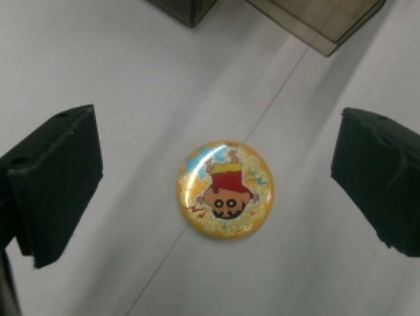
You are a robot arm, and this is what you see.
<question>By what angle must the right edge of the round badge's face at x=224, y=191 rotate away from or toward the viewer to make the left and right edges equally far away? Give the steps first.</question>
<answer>Normal (right, down, forward): (0.08, -0.22, -0.97)
Result: turn it toward the viewer by 7 deg</answer>
